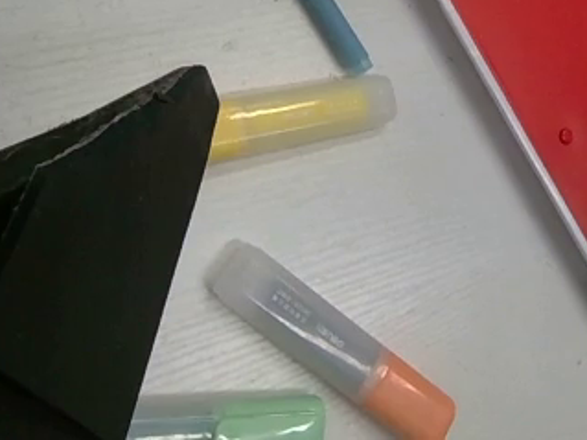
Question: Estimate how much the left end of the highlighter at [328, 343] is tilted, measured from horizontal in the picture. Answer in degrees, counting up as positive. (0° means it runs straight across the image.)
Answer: 37

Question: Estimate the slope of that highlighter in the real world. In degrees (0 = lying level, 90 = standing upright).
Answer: 11°

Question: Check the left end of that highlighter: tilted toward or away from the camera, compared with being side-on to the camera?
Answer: Toward

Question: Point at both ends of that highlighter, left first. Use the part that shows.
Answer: [216, 258] and [447, 431]

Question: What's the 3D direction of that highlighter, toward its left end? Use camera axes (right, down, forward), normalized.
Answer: [-0.79, -0.60, -0.11]

